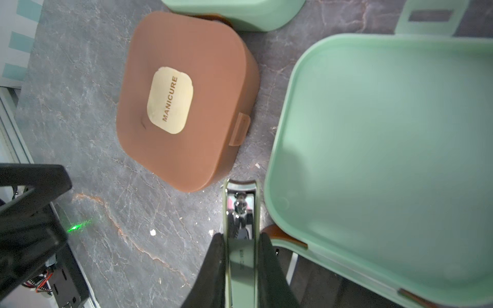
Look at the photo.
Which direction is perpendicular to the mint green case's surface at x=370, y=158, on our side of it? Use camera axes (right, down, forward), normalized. [-0.37, 0.07, -0.92]
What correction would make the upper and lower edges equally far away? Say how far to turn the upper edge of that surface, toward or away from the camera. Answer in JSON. {"turn": "away", "degrees": 5}
